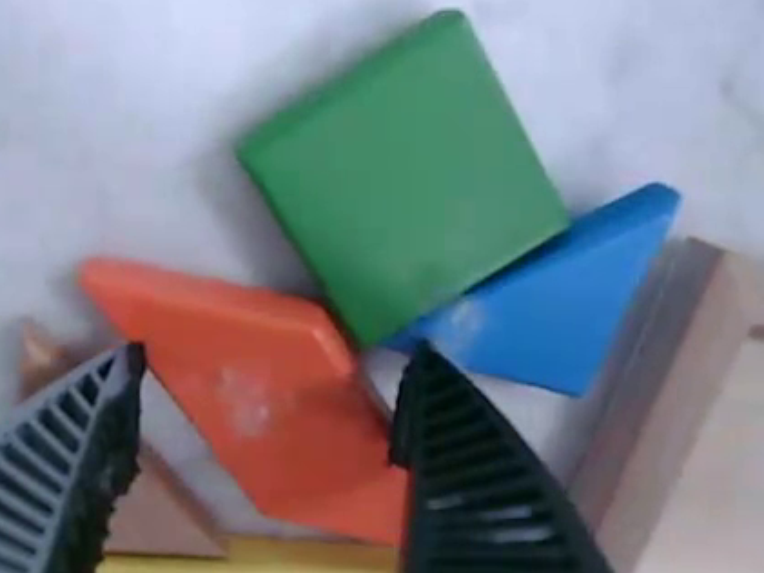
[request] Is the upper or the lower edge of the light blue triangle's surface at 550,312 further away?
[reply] Lower.
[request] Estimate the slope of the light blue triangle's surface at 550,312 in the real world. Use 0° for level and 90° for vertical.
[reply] 4°.
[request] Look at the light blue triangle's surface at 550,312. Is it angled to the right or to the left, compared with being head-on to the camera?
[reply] Right.
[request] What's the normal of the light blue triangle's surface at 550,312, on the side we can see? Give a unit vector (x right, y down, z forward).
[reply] [0.28, 0.37, -0.88]
